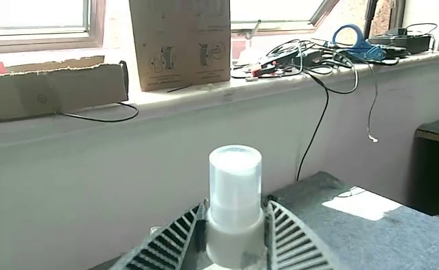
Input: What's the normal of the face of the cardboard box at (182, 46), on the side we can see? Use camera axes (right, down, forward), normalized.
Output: (0.52, 0.28, -0.81)
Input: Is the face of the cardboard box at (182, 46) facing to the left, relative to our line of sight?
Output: no
